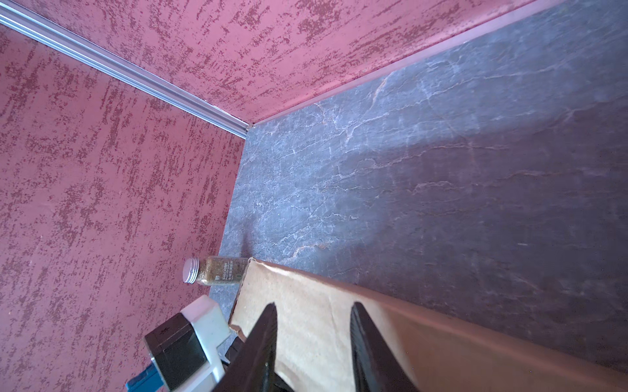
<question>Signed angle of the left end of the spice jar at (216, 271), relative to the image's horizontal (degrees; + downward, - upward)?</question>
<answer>-1</answer>
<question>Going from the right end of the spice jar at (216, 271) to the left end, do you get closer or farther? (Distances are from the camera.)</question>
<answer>closer</answer>
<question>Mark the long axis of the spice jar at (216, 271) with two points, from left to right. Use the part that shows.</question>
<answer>(182, 270) and (247, 271)</answer>
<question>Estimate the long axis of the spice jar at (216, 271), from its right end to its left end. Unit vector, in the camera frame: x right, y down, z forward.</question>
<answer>[-0.75, -0.21, -0.63]</answer>
